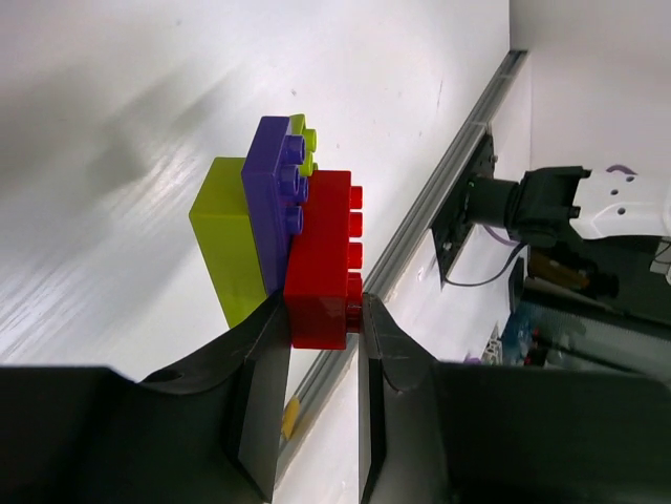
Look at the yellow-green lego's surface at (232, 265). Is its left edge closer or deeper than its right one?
deeper
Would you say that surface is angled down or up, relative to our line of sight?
down
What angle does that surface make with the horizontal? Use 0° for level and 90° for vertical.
62°
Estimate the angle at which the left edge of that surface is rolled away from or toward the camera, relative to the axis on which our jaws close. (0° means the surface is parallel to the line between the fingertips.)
away from the camera by 6°
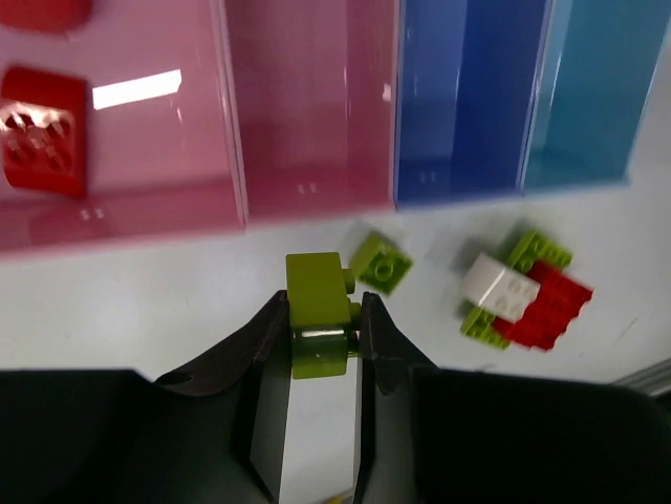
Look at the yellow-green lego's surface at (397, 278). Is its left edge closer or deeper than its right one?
closer
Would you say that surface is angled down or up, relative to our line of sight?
down
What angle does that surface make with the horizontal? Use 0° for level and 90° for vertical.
4°
